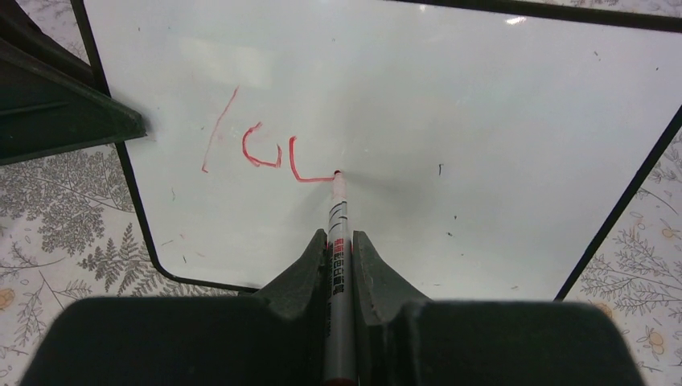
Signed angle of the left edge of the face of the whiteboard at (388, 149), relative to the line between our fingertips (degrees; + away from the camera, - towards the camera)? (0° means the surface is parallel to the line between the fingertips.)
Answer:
6
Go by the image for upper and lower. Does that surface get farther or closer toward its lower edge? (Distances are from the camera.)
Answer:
Farther.
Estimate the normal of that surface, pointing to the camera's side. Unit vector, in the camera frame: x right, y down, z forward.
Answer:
x=-0.12, y=0.55, z=-0.83
